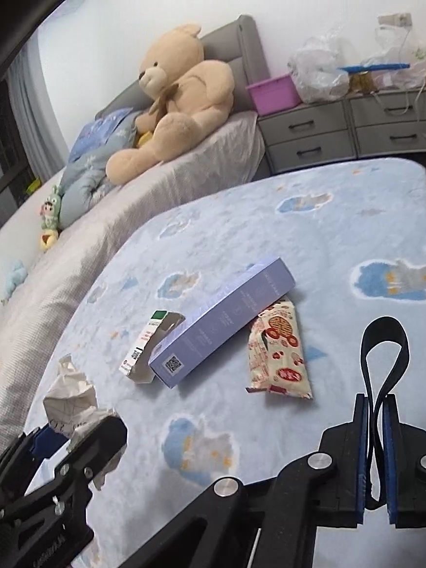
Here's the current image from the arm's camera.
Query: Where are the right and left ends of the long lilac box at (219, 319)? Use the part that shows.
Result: (285, 266) and (157, 376)
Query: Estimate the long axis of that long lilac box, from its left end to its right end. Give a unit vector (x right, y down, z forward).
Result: x=0.79, y=-0.61, z=0.02
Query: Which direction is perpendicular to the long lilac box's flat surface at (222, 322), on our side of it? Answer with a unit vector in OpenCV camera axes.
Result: x=0.08, y=0.07, z=-0.99
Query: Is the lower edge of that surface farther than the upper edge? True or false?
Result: True.
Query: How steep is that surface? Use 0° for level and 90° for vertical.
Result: 66°.
